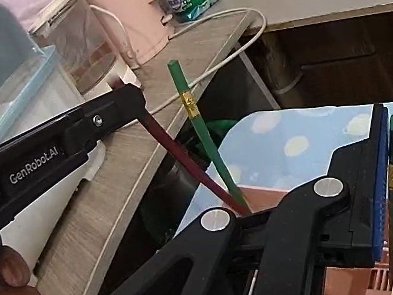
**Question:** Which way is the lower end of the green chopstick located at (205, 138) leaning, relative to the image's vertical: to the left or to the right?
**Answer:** Right.

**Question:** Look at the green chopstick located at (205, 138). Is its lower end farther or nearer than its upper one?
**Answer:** Farther.

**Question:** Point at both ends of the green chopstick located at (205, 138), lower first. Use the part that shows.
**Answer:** (247, 211) and (170, 60)

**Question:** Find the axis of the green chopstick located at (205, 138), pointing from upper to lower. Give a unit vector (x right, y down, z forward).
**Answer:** x=0.43, y=0.84, z=0.32

